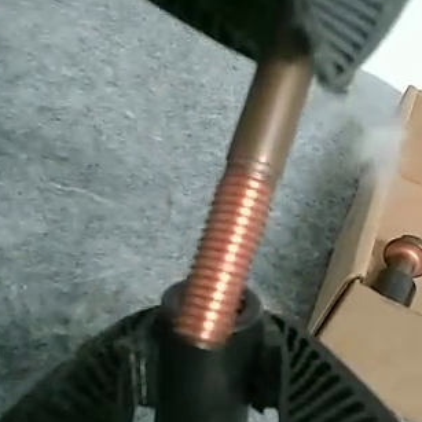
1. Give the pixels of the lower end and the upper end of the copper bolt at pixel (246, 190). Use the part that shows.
(195, 346) and (297, 32)
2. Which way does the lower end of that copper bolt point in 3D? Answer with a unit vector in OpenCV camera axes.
[-0.31, 0.94, -0.15]
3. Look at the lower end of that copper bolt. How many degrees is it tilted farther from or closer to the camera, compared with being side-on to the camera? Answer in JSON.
{"direction": "closer", "degrees": 12}
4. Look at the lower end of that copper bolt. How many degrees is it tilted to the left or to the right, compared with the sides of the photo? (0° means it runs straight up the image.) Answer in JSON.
{"direction": "left", "degrees": 18}
